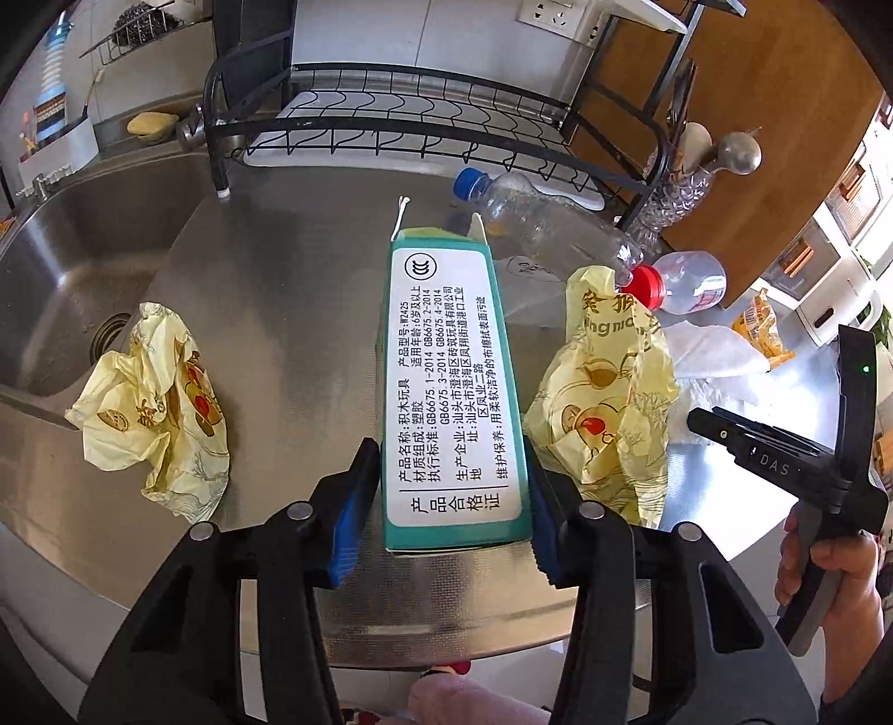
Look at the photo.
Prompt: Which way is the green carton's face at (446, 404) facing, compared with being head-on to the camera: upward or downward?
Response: Up

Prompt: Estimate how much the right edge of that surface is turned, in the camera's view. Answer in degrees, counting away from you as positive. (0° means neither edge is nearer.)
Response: 6

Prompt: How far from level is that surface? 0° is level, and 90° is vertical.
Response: 7 degrees

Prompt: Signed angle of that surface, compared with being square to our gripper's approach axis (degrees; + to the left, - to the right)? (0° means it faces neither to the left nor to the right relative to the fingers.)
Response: -7

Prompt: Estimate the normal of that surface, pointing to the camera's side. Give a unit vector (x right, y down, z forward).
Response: (0.10, -0.46, -0.88)

